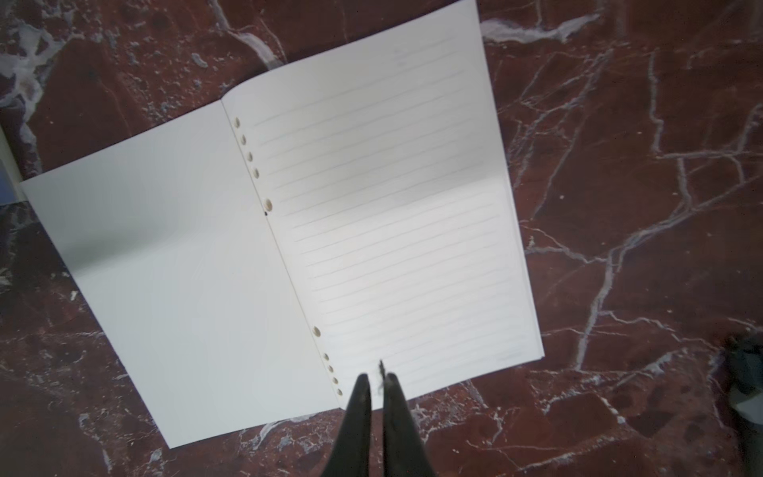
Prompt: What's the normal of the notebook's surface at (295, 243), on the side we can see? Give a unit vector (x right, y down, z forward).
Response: x=-0.02, y=0.25, z=-0.97

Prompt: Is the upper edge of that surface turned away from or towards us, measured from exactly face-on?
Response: Towards us

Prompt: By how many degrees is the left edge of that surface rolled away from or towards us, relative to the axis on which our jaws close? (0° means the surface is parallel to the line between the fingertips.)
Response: 2° away from us

